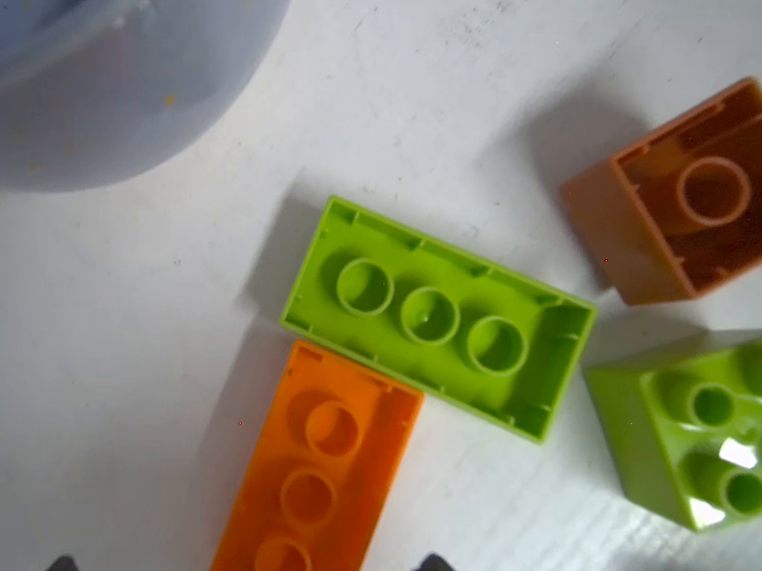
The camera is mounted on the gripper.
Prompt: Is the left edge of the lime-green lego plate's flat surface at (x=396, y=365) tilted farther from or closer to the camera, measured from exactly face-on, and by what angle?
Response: 14 deg closer.

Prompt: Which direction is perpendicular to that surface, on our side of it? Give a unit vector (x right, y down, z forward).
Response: x=0.21, y=-0.15, z=-0.97

